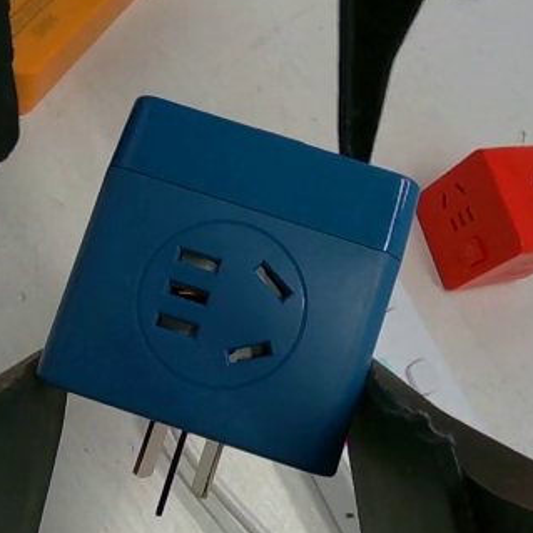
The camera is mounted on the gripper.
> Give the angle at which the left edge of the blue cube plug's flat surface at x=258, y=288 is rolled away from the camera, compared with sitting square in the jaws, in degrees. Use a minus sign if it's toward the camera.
0
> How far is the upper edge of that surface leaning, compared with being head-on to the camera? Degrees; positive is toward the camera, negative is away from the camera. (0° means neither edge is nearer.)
-5
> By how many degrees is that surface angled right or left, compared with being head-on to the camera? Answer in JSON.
{"direction": "right", "degrees": 2}
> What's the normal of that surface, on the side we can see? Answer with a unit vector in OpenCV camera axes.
(0.05, -0.11, -0.99)
